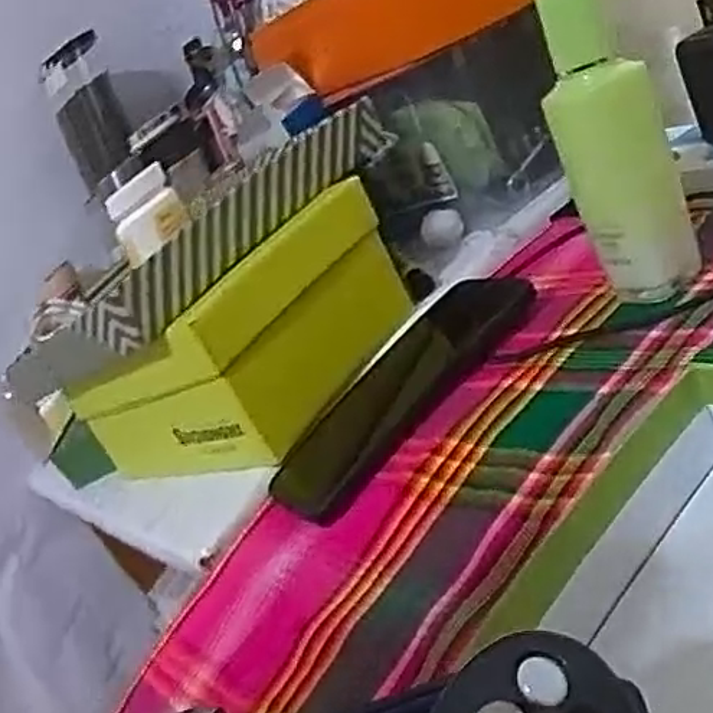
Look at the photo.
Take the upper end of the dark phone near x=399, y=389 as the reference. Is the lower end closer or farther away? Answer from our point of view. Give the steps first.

Ends: lower x=287, y=515; upper x=521, y=271
Axis, upper to lower (right, down, forward): x=-0.72, y=0.65, z=-0.23
Result: Closer

